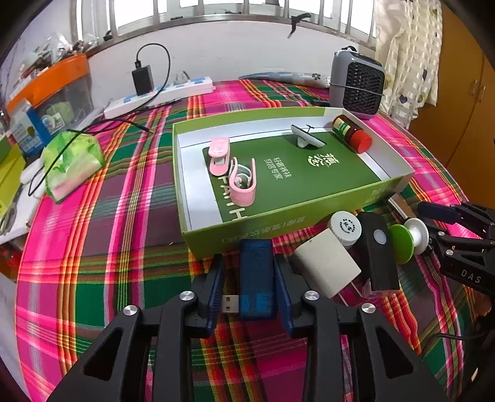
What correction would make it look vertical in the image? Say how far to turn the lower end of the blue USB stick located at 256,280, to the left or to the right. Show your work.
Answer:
Ends: lower 255,320; upper 257,239
Result: Turn it to the right by 1°
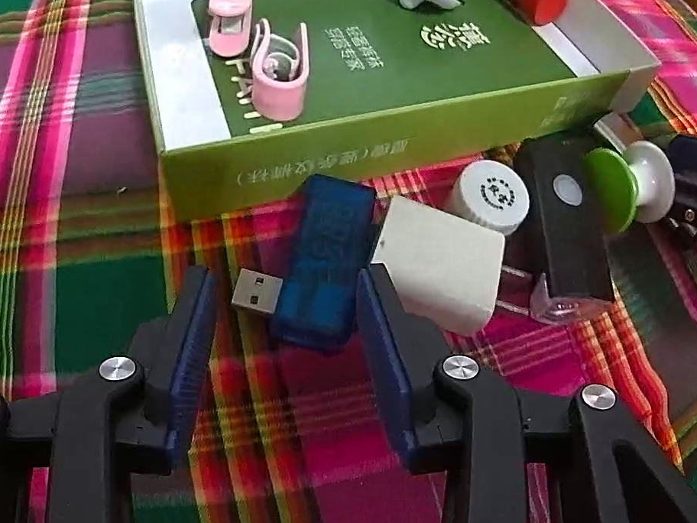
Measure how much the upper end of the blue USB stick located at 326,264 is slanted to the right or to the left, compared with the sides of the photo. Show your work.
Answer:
Ends: upper 345,180; lower 305,347
Result: To the right by 14°
